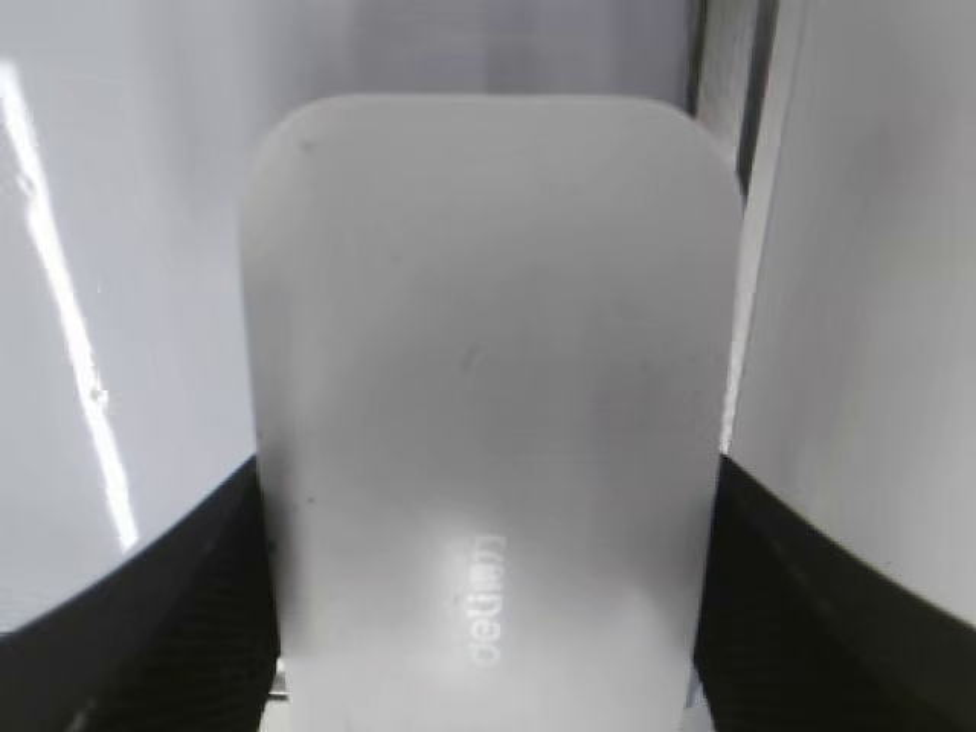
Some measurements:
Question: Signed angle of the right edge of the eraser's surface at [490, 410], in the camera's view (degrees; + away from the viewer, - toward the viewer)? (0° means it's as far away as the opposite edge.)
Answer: 0

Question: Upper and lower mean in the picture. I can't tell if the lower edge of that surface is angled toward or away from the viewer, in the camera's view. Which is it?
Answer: Away.

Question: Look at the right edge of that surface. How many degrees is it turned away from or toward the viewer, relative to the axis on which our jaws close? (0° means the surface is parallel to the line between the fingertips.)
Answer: 1° toward.

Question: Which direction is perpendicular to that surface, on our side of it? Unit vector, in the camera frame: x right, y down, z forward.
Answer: (0.00, 0.36, -0.93)

